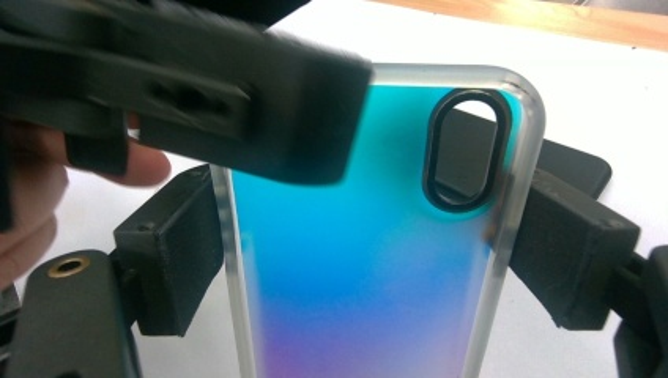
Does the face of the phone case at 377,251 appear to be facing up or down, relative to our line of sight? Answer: Down.
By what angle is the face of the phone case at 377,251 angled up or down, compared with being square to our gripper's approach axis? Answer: Down by 4°.
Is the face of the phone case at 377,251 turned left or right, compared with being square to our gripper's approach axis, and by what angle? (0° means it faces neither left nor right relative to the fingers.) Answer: Left by 2°.
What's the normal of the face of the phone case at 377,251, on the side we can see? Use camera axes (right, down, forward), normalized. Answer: x=-0.03, y=0.38, z=-0.93
